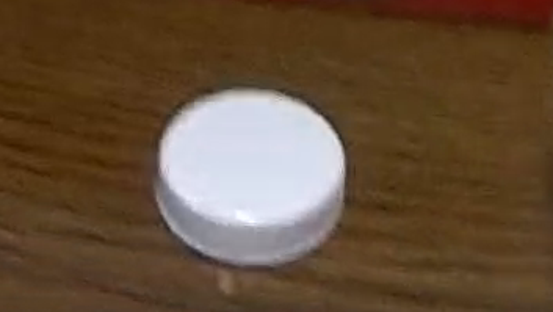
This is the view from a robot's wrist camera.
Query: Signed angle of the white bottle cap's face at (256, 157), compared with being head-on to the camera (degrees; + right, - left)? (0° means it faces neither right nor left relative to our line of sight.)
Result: 4
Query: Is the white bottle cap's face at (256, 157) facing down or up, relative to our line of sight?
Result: Up
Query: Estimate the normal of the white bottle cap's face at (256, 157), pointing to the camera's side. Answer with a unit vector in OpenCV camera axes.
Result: [0.06, -0.64, -0.76]
